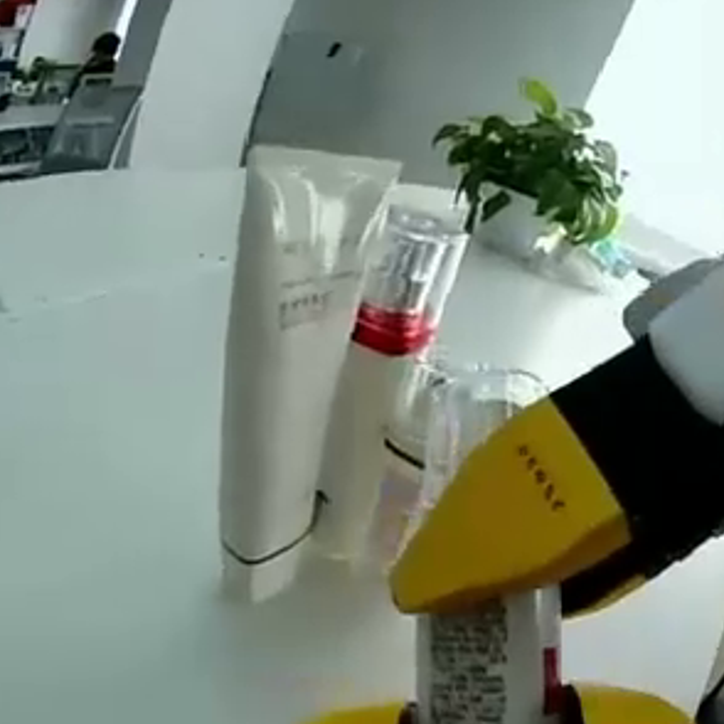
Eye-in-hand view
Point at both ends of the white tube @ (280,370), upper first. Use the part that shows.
(331,147) and (259,599)
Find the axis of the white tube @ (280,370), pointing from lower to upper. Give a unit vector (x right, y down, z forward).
(0.22, -0.88, -0.43)
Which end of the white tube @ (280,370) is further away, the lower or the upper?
Lower.
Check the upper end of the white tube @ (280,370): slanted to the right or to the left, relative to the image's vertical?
Right.
